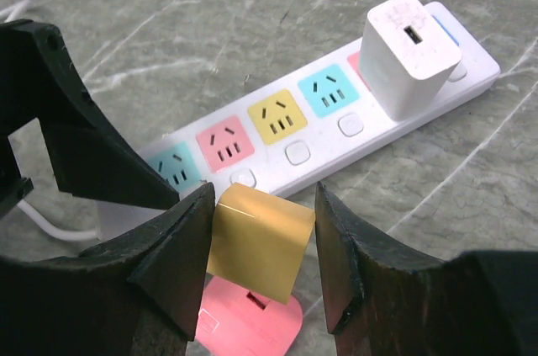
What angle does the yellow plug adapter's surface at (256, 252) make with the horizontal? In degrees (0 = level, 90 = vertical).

36°

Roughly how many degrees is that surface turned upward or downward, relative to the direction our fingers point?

33° up

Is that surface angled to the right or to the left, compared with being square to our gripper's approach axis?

left

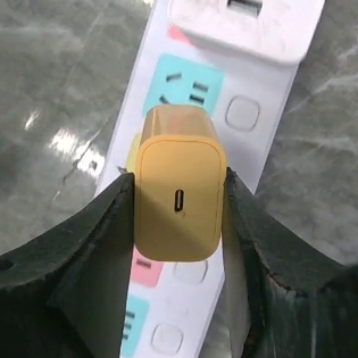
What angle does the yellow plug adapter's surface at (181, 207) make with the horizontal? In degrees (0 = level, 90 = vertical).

7°

